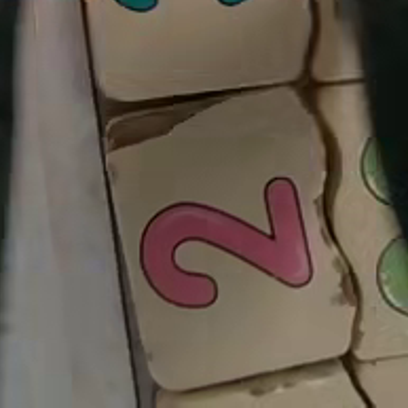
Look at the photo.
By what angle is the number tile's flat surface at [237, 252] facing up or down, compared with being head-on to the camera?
22° down
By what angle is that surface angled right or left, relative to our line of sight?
9° right
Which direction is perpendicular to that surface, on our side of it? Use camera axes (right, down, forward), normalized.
x=0.11, y=0.32, z=-0.94
